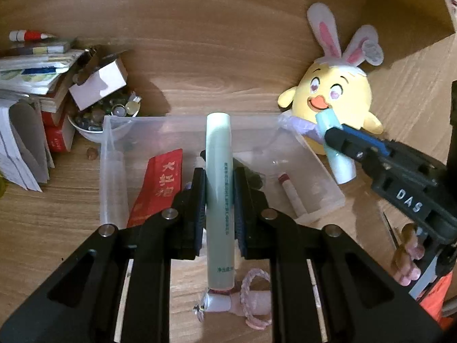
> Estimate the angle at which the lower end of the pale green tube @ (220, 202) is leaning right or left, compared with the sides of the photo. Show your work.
Ends: lower (221, 290); upper (219, 112)
Result: 1° right
